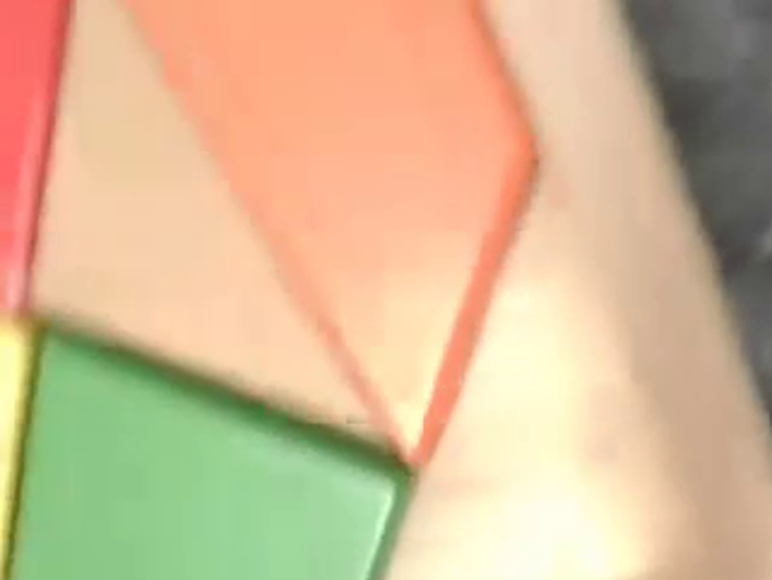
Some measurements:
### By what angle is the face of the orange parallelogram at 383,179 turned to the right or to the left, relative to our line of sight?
Left by 14 degrees.

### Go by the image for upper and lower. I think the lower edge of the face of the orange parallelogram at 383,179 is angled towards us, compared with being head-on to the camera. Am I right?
No.

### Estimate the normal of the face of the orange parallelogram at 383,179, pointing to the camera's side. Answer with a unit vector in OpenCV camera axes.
(-0.23, 0.38, -0.89)

